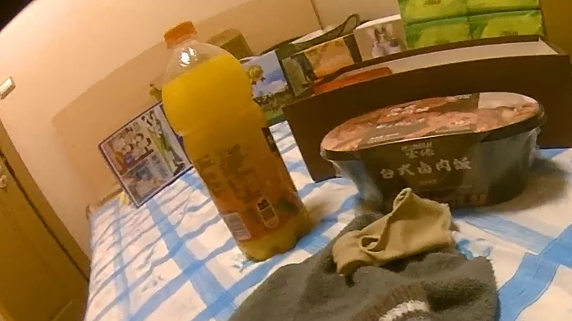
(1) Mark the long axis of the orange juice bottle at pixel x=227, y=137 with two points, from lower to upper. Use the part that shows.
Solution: x=283, y=252 and x=179, y=24
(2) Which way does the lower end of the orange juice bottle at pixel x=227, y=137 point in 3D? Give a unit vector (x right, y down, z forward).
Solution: x=0.41, y=0.90, z=0.12
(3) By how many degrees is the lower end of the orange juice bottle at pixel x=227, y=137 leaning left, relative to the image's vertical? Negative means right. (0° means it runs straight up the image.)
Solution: -25
